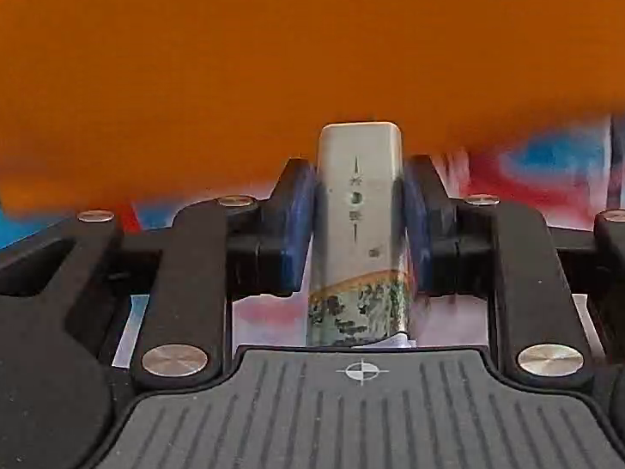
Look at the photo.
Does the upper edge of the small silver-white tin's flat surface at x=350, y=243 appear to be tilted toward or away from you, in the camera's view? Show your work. Normal (right, down, forward): x=-0.20, y=-0.36, z=-0.91
Result: away from me
